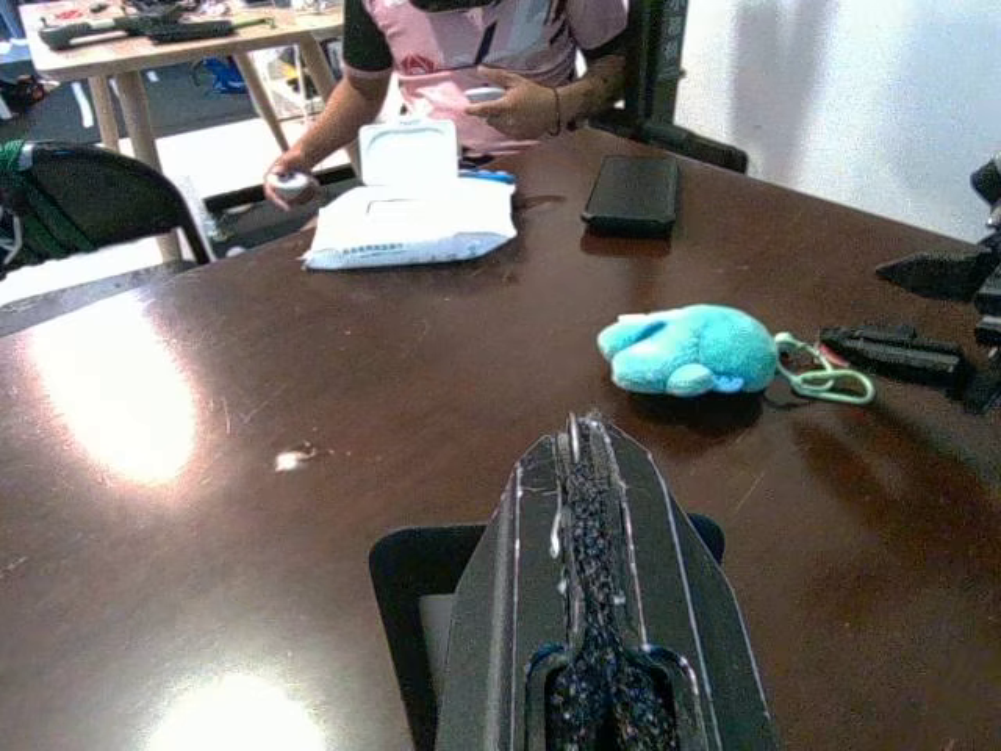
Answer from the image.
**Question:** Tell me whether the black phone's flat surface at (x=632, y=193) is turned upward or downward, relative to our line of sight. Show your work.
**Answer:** Normal (right, down, forward): (-0.06, -0.79, -0.61)
Result: upward

